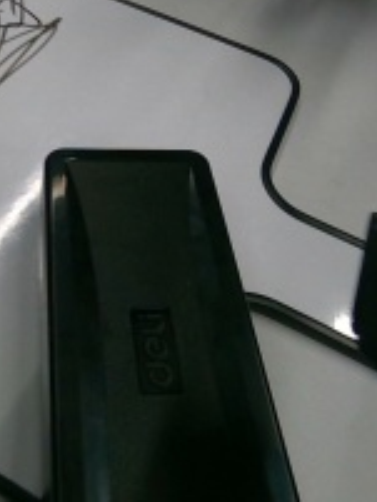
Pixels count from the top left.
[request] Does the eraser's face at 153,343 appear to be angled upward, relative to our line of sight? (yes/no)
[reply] Yes.
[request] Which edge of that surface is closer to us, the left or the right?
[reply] The left edge.
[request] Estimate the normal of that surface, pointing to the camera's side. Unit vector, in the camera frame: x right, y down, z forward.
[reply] x=0.23, y=-0.54, z=-0.81
